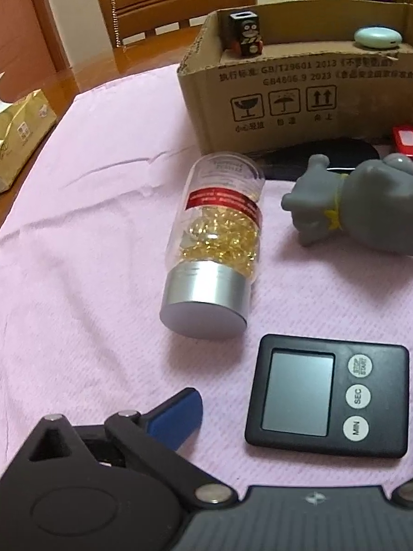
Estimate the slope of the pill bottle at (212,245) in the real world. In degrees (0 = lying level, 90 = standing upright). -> 6 degrees
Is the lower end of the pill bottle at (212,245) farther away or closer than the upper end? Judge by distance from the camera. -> Closer
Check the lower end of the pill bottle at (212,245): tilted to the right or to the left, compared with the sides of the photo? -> Left
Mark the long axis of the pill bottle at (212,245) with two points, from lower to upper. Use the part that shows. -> (201,338) and (229,152)
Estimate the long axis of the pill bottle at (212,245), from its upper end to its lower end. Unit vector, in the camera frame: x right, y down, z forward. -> x=-0.12, y=0.89, z=-0.45
